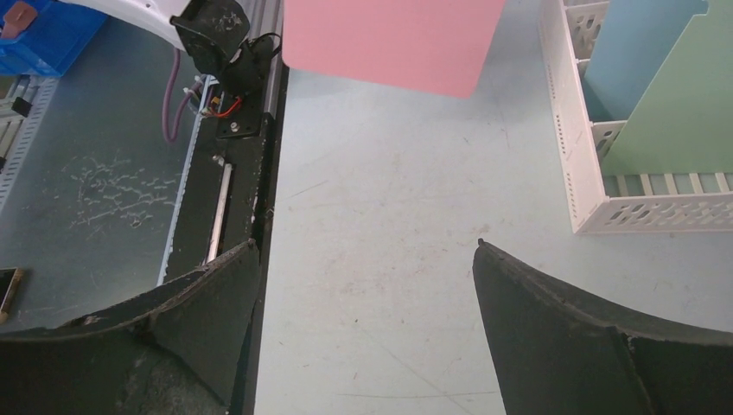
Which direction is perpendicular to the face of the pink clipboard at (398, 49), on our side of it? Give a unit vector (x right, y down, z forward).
(-0.09, 0.66, -0.74)
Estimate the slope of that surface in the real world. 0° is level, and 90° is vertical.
65°
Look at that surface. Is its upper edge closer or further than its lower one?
Closer
